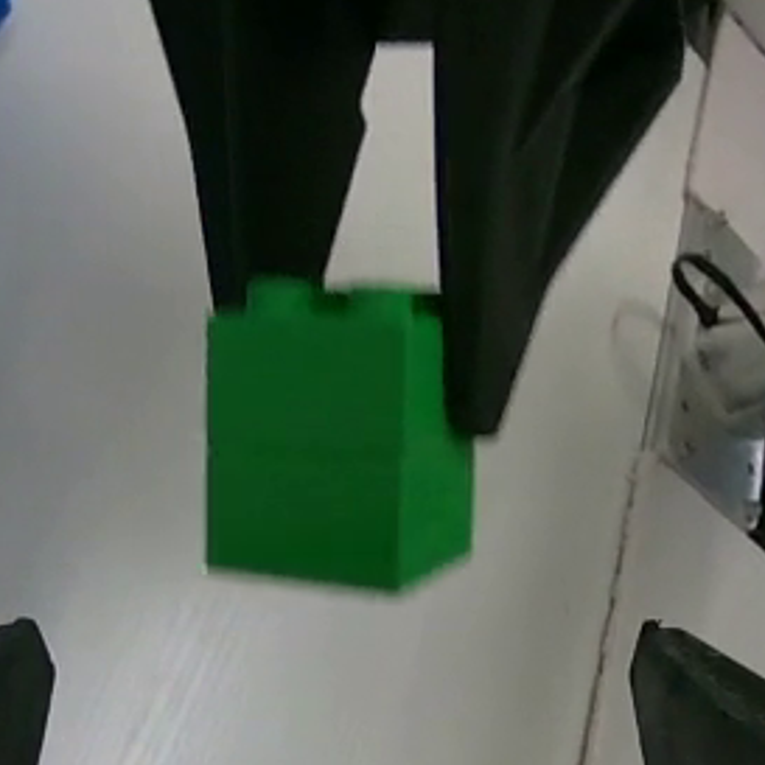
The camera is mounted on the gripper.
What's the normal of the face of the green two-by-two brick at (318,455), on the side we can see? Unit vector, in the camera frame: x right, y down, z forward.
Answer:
(-0.33, 0.04, -0.94)
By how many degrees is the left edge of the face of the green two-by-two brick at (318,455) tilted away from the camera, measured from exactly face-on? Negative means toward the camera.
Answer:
23
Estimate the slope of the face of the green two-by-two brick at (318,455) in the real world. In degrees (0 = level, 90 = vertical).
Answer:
65 degrees
